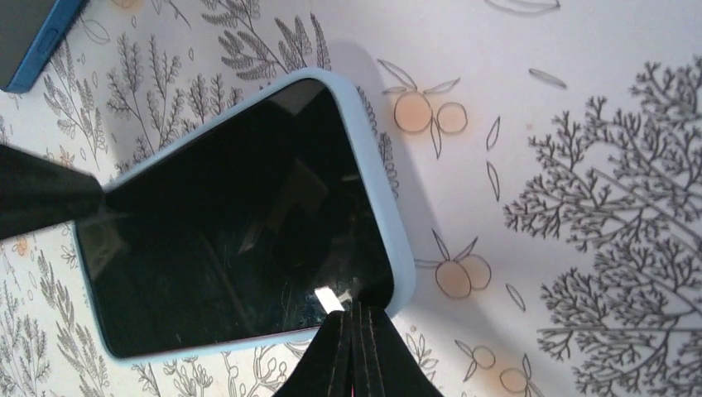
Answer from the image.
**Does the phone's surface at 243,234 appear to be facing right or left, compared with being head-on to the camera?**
left

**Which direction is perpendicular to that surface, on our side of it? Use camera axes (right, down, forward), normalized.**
x=-0.44, y=0.05, z=-0.89

